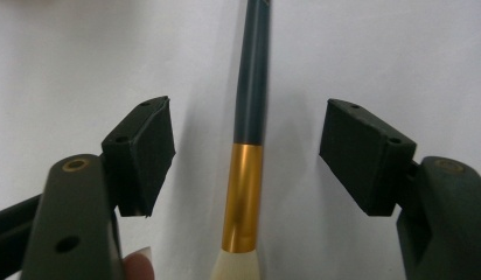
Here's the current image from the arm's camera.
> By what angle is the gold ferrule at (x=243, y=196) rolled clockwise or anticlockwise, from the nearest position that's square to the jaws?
Clockwise by 5 degrees.
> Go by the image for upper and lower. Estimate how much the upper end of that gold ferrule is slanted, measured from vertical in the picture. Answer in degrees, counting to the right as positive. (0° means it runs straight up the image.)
5
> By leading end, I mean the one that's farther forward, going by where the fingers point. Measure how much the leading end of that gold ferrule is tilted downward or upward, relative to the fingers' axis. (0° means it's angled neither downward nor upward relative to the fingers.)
Up by 74 degrees.
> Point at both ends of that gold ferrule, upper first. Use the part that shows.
(x=247, y=144) and (x=238, y=253)
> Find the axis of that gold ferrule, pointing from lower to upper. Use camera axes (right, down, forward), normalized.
[0.08, -1.00, -0.02]
